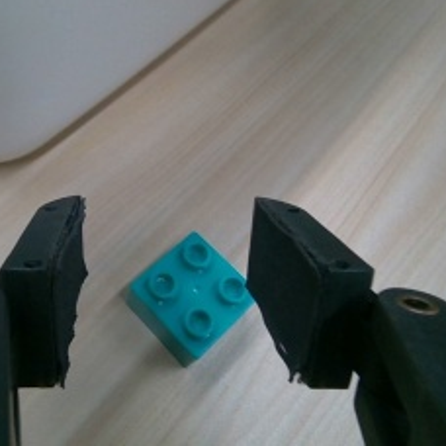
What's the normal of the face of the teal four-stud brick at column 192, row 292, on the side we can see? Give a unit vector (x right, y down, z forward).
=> (0.26, -0.40, -0.88)
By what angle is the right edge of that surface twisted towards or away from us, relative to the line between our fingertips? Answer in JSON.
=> {"direction": "away", "degrees": 5}
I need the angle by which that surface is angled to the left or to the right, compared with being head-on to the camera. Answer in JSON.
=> {"direction": "right", "degrees": 12}
